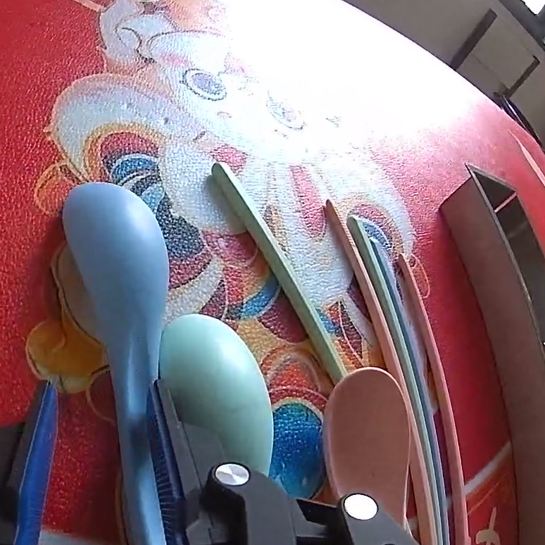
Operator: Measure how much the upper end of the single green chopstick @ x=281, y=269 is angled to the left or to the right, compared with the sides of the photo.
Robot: left by 30 degrees
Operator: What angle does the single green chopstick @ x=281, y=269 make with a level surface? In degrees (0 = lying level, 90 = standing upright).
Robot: 0 degrees
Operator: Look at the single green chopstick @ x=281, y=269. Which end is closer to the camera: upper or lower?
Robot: lower
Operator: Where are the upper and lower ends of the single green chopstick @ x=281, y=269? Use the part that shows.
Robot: x=214, y=164 and x=340, y=379
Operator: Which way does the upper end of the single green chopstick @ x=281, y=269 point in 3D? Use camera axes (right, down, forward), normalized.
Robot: x=-0.51, y=-0.85, z=0.17
